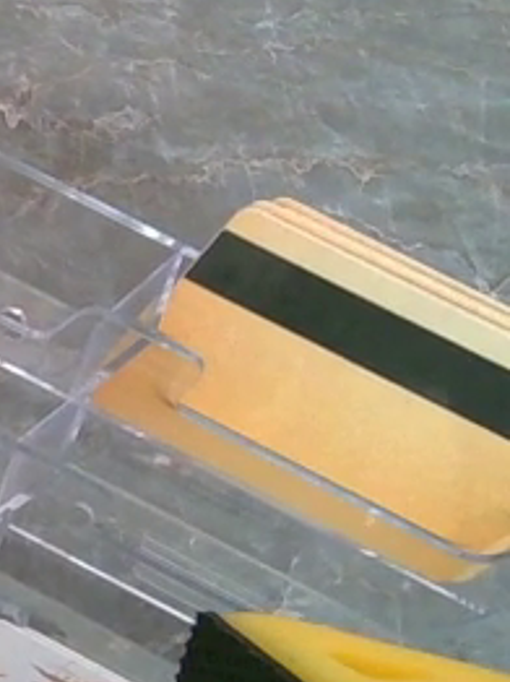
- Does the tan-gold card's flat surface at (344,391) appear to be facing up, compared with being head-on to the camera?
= No.
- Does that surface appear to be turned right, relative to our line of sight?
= Yes.
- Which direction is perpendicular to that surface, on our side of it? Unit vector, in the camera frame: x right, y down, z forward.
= (0.16, 0.51, -0.85)
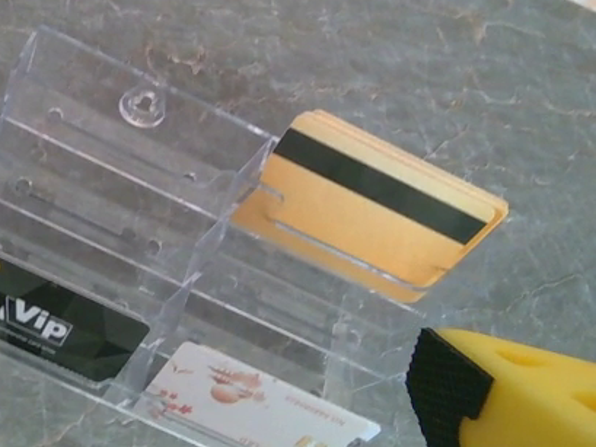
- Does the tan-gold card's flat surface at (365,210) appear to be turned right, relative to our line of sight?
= Yes.
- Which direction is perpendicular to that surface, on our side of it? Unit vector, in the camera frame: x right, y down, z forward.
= (0.10, 0.56, -0.82)
